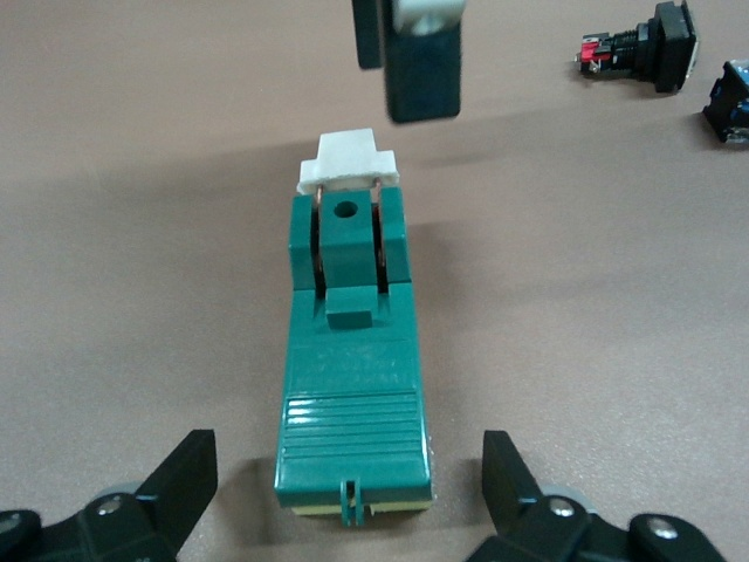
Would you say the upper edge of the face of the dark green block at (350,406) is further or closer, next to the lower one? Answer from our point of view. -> Further
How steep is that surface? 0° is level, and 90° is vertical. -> 2 deg
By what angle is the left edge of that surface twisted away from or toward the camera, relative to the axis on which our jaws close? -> 4 deg away from the camera
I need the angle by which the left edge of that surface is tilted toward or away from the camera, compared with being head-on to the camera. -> 9 deg away from the camera
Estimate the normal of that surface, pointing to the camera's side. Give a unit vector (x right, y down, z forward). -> x=-0.09, y=-0.61, z=-0.79
